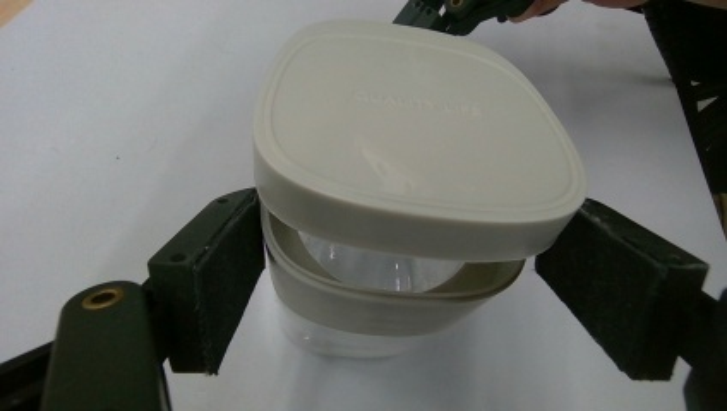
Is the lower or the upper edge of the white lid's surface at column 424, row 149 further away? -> upper
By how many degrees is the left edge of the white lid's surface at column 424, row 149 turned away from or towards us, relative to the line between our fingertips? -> 9 degrees towards
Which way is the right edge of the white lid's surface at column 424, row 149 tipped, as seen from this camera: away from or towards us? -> away
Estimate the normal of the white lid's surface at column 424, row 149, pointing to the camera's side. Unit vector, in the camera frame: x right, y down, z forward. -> [0.15, -0.57, -0.81]
